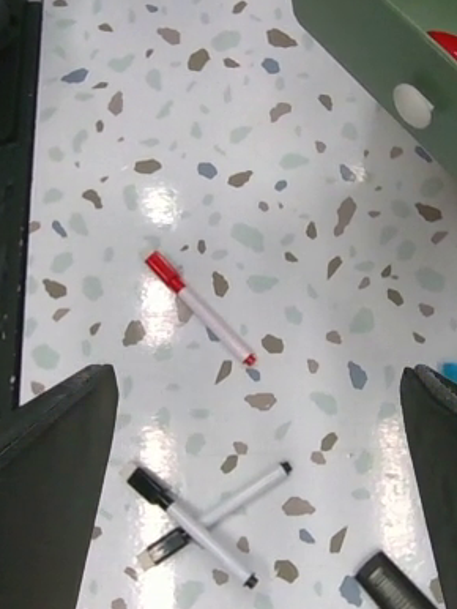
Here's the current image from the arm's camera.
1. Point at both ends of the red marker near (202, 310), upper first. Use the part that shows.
(149, 255) and (254, 363)
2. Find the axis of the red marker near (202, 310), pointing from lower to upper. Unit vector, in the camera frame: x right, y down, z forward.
(-0.69, -0.70, 0.19)
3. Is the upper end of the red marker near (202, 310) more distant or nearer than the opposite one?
more distant
